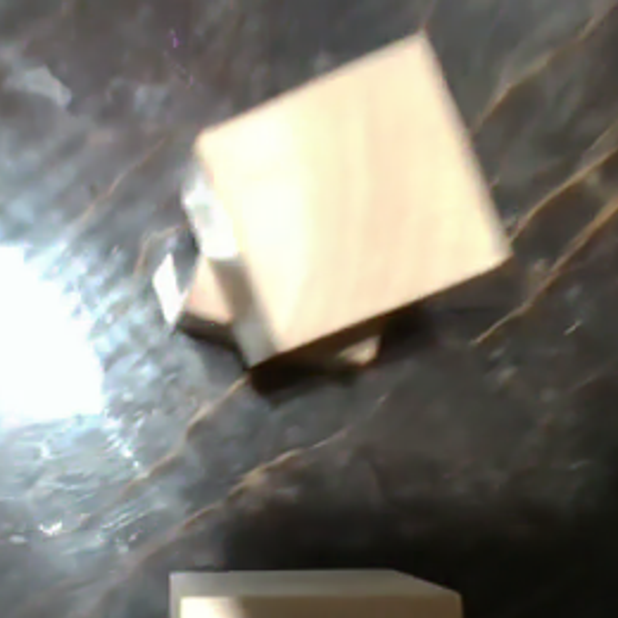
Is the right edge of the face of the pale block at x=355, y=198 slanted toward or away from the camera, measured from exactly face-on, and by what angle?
Away by 12°.
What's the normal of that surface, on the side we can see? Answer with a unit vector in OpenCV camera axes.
(0.17, -0.07, -0.98)
